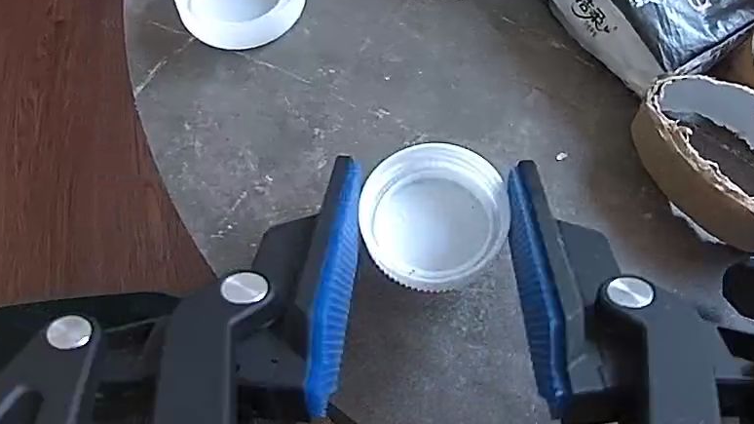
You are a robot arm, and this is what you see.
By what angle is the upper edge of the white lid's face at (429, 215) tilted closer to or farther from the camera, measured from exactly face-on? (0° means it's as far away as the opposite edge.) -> Farther by 17°
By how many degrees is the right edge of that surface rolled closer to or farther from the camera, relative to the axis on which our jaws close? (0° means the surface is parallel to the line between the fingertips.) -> Closer by 4°
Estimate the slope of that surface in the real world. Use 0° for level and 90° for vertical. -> 11°
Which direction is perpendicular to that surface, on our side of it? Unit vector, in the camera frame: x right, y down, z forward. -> x=-0.14, y=-0.30, z=-0.94
